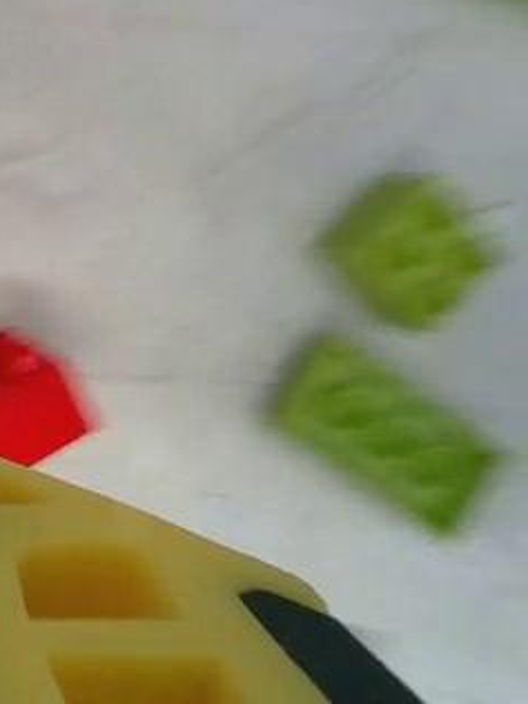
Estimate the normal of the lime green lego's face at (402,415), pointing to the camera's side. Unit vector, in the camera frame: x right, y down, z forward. [0.53, 0.23, -0.82]
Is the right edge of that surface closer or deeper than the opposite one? Deeper.
